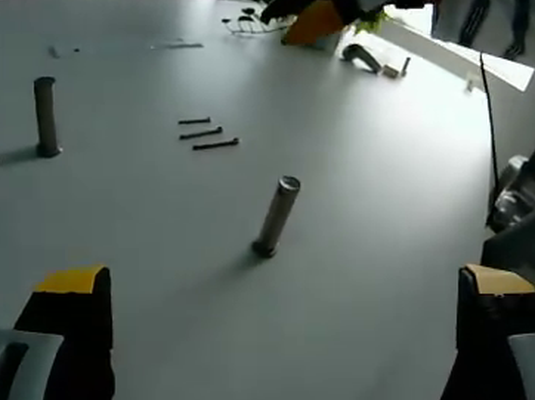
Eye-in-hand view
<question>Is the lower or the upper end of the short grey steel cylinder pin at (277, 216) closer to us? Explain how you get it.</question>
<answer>Ends: upper (292, 176); lower (261, 256)
Axis, lower to upper (right, down, forward): (0.25, -0.72, -0.65)
Result: the upper end</answer>
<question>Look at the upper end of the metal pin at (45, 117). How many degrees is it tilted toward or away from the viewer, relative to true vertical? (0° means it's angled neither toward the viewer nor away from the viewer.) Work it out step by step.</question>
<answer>Ends: upper (43, 77); lower (50, 157)
Axis, lower to upper (right, down, forward): (0.26, -0.72, -0.64)
Up: (0.27, -0.72, -0.64)
Result: 1° away from the viewer</answer>
